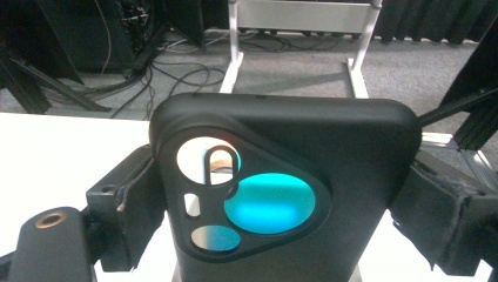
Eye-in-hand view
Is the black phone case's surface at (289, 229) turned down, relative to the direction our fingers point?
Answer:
Yes.
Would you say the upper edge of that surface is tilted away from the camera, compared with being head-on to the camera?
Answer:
No.
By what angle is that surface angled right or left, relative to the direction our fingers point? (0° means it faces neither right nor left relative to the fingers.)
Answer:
2 degrees left.
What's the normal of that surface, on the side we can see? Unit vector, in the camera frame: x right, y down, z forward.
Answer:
x=-0.03, y=0.45, z=-0.89
